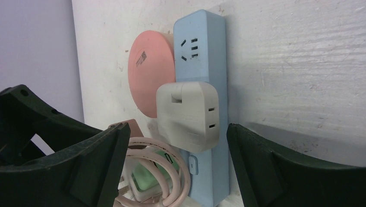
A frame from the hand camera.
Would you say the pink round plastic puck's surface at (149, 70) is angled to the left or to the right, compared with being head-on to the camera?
left
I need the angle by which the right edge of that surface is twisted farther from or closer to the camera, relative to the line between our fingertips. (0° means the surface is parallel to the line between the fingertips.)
closer by 48°
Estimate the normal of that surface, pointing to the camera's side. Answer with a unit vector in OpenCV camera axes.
(-0.73, 0.14, -0.67)
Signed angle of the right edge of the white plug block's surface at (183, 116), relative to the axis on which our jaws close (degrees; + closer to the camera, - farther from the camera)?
50
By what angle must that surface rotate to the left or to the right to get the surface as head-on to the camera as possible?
turn it right by 50°
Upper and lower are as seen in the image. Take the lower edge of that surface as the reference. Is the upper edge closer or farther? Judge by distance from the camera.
closer
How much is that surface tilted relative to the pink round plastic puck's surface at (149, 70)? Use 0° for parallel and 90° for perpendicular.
3°
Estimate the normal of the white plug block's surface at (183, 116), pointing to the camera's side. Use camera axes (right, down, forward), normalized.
(-0.76, 0.08, -0.65)
